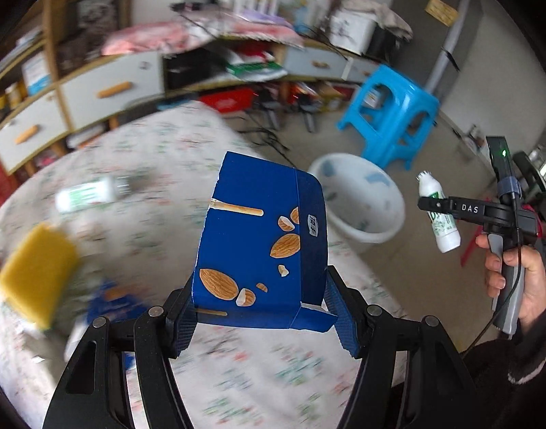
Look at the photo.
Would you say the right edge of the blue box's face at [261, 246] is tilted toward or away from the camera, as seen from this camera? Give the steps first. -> Normal (right, down, forward): (0.27, -0.53, -0.80)
Result: away from the camera
